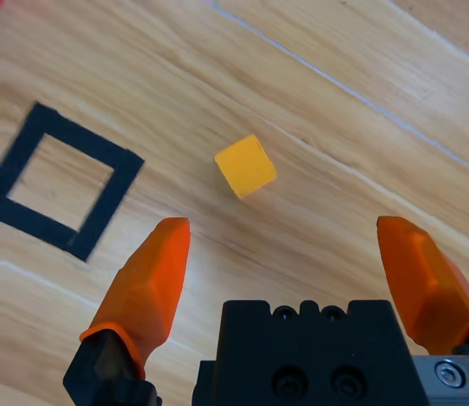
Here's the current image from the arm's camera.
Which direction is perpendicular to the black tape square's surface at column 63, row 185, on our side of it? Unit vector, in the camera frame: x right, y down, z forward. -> x=0.05, y=-0.02, z=-1.00
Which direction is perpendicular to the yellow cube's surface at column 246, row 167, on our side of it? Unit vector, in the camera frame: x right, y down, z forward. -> x=0.05, y=-0.01, z=-1.00
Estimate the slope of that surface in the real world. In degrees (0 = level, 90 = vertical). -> 1°
